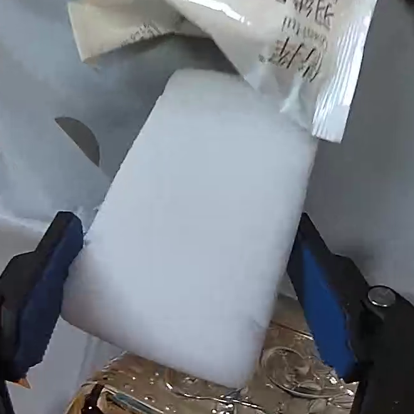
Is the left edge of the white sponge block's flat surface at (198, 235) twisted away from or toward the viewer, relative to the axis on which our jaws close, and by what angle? away from the viewer by 3°
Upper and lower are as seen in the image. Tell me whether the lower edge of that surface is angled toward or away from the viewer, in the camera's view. toward the viewer
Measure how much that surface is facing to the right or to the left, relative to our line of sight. to the right by 1°
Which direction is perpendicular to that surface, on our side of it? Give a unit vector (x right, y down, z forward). [0.03, -0.41, -0.91]
